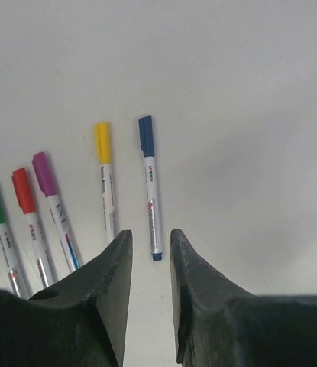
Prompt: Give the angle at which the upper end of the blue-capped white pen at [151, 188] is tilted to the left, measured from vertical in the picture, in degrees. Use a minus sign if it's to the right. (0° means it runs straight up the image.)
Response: 5

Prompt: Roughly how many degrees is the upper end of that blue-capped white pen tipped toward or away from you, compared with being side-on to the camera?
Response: 0 deg

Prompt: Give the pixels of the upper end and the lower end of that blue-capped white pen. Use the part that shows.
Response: [145, 116] and [158, 261]

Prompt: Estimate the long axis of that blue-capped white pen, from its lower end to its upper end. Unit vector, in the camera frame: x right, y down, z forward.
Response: [-0.08, -1.00, 0.02]

